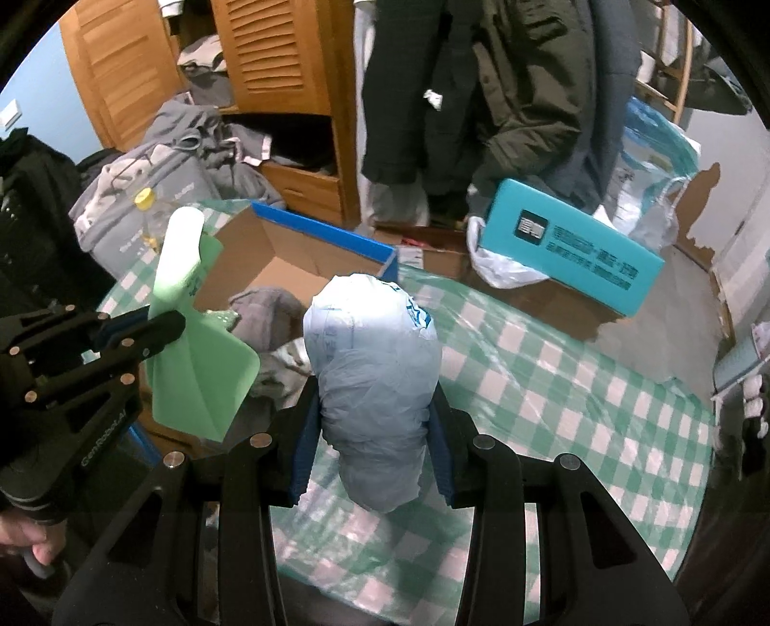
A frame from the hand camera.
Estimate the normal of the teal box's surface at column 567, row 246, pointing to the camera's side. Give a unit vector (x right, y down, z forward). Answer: (-0.42, 0.55, -0.72)
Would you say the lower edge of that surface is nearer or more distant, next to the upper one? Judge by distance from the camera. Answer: more distant
